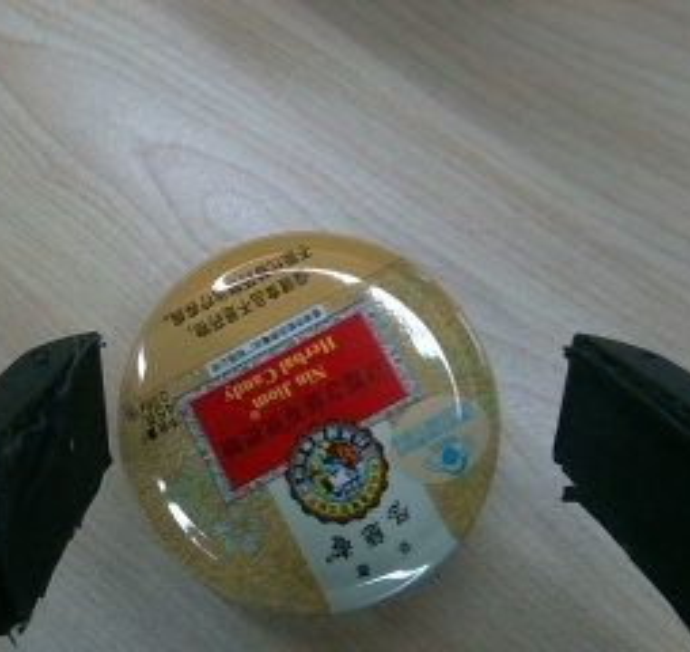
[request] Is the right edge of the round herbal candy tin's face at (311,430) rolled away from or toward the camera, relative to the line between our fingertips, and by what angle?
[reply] 5 degrees toward.
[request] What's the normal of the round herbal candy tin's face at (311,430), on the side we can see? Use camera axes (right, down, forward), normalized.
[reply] x=0.04, y=-0.19, z=-0.98
